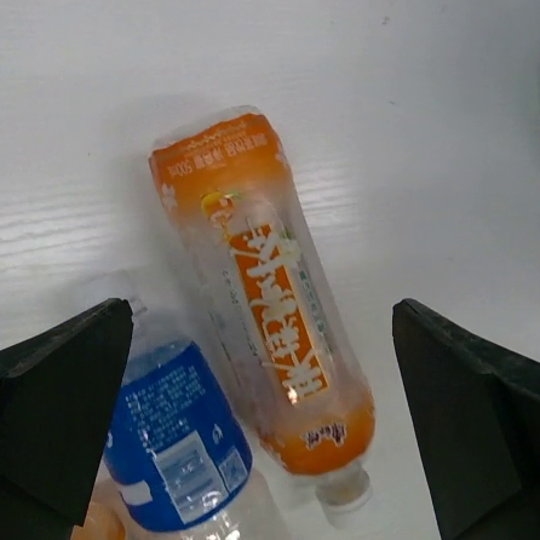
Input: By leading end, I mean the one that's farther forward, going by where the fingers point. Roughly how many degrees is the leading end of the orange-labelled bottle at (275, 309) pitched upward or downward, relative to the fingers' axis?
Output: 47° upward.
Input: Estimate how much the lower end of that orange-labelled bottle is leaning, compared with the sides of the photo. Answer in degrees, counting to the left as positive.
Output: -21
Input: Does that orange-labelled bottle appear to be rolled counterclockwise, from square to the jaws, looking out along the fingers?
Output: Yes.
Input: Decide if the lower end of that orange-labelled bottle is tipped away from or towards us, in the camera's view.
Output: Away from us.
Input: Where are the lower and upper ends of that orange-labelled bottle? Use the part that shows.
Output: (355, 515) and (202, 119)
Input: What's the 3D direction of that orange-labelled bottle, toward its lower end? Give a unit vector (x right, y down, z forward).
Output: x=0.35, y=0.92, z=0.15
